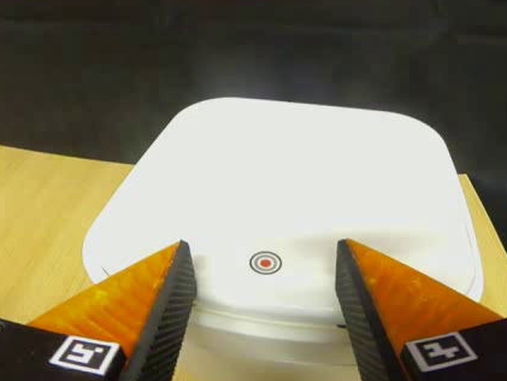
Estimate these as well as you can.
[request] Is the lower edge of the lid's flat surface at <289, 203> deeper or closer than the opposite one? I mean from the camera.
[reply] closer
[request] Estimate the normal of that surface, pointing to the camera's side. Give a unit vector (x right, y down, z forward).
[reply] (0.00, -0.71, -0.70)
